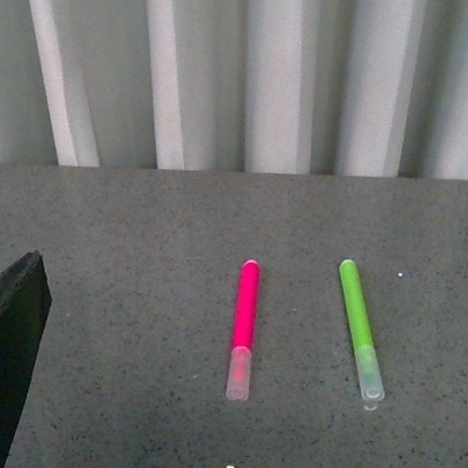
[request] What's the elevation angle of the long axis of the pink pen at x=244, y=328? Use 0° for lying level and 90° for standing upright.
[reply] 2 degrees
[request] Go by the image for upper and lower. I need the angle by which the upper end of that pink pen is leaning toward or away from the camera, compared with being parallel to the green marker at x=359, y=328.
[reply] 1 degree toward
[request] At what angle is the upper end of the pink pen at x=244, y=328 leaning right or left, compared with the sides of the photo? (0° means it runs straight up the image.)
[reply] 6 degrees right
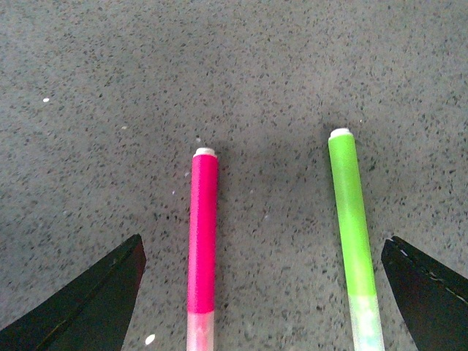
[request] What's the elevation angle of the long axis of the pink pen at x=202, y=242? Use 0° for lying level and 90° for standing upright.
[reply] 0 degrees
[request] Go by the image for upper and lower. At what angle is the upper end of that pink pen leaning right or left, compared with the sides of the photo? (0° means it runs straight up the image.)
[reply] 2 degrees right
